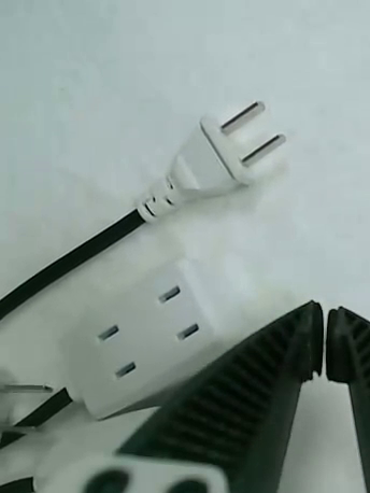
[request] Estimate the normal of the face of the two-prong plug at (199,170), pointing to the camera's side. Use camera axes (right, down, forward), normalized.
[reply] (-0.48, 0.16, -0.86)
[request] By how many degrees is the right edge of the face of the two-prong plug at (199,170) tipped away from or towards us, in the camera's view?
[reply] 27° towards
